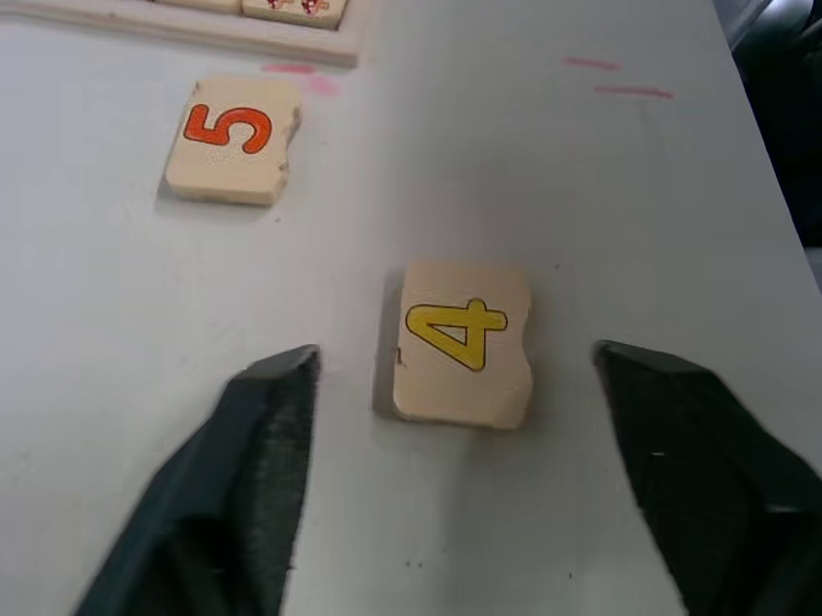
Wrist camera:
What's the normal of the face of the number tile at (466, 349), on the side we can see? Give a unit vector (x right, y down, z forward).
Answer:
x=0.04, y=-0.43, z=-0.90
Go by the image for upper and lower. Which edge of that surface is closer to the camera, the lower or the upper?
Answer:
Lower.
